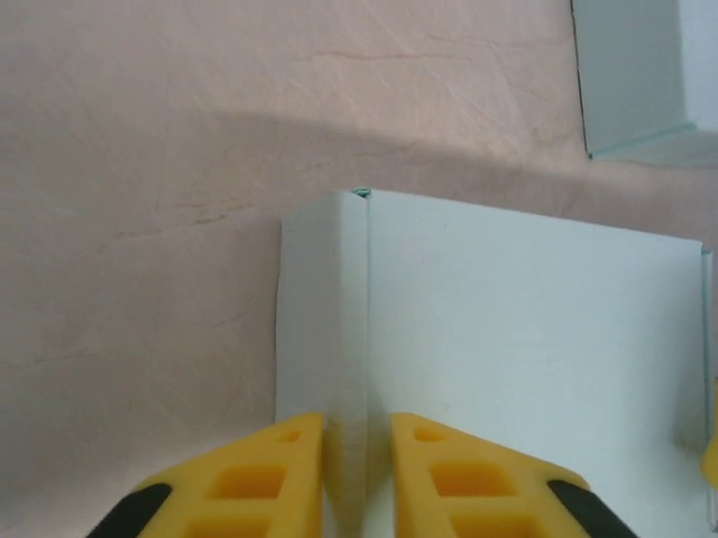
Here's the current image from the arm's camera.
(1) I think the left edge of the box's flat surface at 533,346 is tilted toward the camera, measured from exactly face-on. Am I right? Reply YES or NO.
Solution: YES
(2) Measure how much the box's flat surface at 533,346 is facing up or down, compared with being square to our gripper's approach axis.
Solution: 28 deg up
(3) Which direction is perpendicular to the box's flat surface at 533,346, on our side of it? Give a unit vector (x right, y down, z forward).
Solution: (0.48, -0.04, -0.88)
